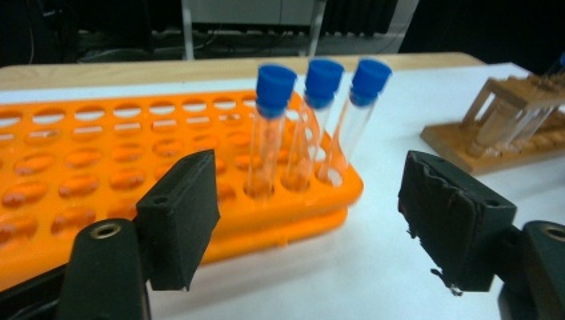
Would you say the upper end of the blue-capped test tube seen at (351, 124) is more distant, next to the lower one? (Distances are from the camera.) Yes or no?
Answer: No
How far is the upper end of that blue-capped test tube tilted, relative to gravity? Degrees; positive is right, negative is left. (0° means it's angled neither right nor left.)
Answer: 2
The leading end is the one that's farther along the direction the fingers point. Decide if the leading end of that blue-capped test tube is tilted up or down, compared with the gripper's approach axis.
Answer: Down
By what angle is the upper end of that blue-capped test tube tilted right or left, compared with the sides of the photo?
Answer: 23° right
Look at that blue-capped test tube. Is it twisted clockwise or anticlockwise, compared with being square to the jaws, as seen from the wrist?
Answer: Clockwise
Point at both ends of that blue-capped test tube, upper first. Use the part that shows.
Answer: (377, 60) and (326, 183)
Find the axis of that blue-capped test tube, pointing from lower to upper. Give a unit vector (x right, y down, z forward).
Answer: [0.17, -0.71, -0.68]
